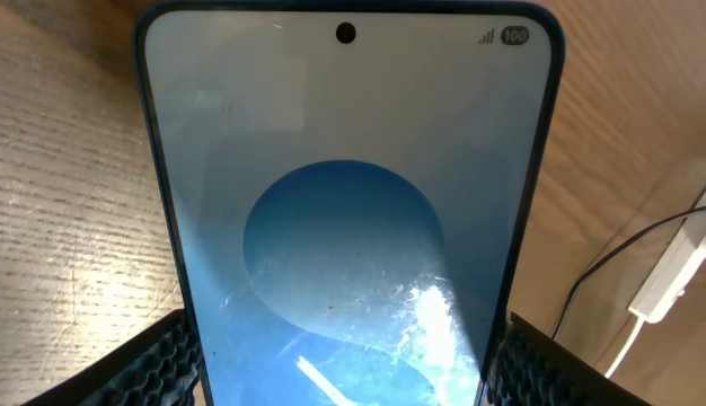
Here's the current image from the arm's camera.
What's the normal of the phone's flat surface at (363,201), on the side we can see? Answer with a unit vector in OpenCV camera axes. [-0.02, 0.36, -0.93]
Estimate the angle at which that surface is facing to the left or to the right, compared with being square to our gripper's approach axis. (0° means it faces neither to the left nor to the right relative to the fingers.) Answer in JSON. {"direction": "left", "degrees": 2}
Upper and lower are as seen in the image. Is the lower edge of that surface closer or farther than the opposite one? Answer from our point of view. farther
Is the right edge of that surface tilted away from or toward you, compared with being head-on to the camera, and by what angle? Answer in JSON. {"direction": "none", "degrees": 0}
